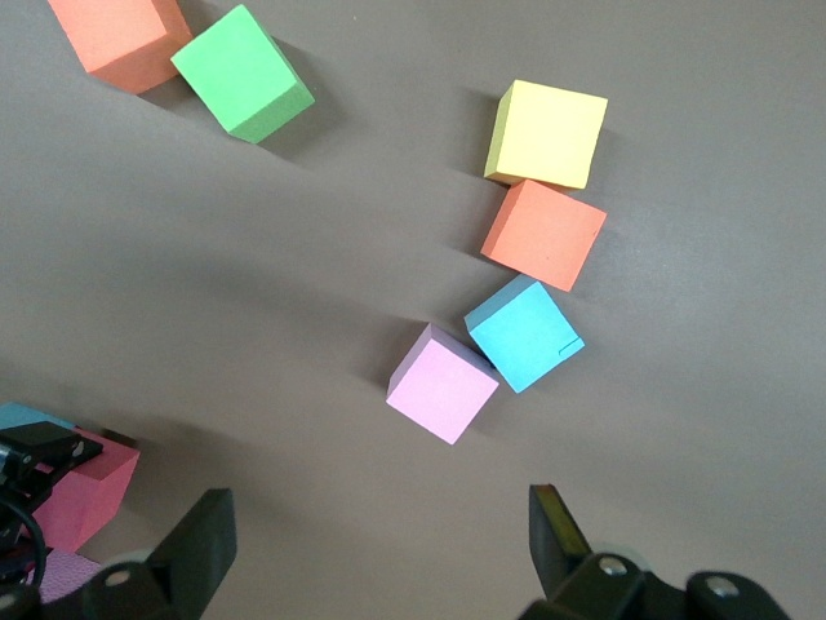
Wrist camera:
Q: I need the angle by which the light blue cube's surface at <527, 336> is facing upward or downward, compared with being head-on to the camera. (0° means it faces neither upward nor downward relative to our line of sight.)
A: 13 degrees down.
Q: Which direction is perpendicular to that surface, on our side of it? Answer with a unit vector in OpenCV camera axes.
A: x=-0.03, y=0.18, z=-0.98
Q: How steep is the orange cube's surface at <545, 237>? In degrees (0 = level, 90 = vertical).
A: 1 degree.
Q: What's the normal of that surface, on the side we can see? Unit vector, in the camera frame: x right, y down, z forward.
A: x=-0.04, y=0.18, z=-0.98
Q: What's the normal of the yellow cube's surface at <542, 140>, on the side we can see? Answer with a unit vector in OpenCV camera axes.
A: x=-0.02, y=0.19, z=-0.98
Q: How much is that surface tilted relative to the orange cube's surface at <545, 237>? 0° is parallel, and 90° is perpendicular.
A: 1 degree.
